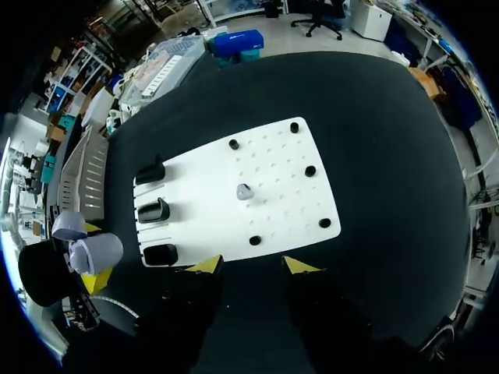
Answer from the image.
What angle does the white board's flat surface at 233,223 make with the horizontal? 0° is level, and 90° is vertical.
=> 0°
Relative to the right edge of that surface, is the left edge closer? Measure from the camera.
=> No
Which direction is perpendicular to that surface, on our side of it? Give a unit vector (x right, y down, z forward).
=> [-0.21, -0.20, -0.96]
